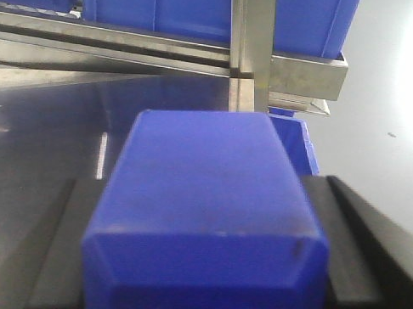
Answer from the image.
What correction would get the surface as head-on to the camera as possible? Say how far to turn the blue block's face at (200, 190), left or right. turn it 3 degrees right
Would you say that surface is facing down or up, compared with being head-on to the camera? up
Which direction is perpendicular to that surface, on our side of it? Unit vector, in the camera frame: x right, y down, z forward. x=-0.02, y=-0.88, z=-0.48
